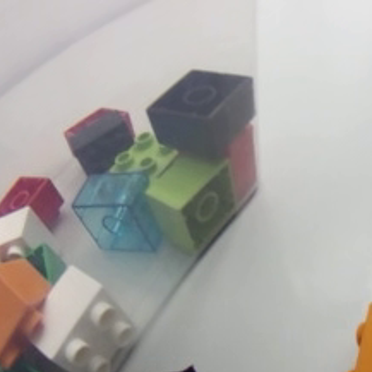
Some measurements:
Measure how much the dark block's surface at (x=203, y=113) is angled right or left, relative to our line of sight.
right by 53 deg
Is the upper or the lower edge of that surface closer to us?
upper
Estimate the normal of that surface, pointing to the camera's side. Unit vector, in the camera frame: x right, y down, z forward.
(0.77, 0.28, -0.57)
